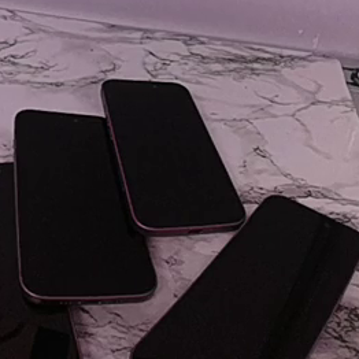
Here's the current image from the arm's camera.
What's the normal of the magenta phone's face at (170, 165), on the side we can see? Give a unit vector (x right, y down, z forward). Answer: (0.21, -0.69, -0.69)
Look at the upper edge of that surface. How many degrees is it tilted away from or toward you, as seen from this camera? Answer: 47 degrees away
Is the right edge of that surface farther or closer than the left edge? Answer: farther
